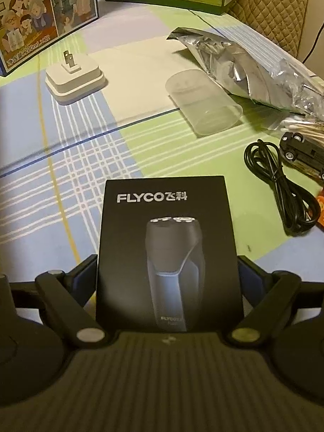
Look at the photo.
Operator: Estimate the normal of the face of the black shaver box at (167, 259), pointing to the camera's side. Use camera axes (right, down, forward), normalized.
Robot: x=-0.05, y=-0.46, z=-0.89
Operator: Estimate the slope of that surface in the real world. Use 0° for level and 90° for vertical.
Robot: 3 deg.
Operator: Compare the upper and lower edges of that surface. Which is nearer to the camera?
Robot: The lower edge.
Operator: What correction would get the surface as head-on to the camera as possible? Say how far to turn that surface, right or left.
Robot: Turn it 2 deg right.
